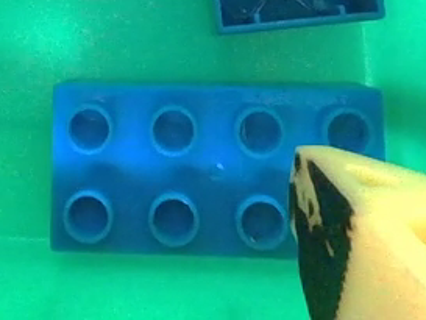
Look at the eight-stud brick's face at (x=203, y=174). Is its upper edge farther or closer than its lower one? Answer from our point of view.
closer
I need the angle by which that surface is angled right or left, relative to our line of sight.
right by 3°
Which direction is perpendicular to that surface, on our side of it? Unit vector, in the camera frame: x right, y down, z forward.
[0.06, 0.13, -0.99]
